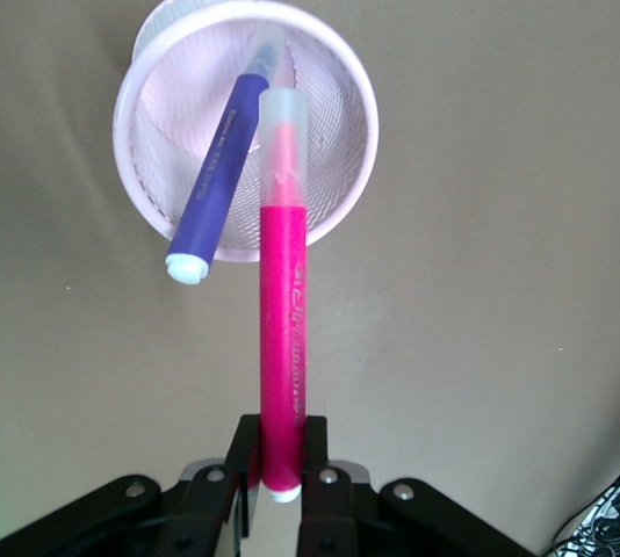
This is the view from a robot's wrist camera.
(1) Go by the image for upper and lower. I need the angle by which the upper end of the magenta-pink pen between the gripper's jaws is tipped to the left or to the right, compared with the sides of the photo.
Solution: 0 deg.
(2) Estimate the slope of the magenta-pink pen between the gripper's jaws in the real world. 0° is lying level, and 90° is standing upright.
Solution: 32 deg.
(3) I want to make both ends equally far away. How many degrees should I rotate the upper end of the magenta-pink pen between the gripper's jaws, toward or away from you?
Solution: Turn it away from me by 7 deg.
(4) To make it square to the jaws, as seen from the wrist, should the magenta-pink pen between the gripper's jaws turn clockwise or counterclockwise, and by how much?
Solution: Turn it counterclockwise by 1 deg.
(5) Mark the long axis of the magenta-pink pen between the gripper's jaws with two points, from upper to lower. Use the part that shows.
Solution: (284, 88) and (283, 501)
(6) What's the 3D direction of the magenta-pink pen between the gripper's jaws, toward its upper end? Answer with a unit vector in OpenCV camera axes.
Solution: x=0.01, y=-1.00, z=-0.06
